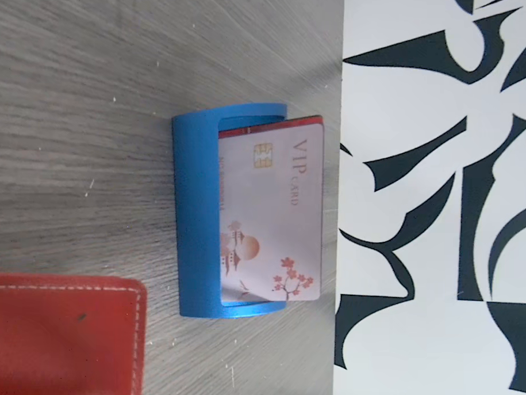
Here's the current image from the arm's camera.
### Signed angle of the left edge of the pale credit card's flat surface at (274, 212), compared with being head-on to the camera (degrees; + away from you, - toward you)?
-10

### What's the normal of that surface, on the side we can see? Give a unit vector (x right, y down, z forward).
[0.15, -0.04, -0.99]

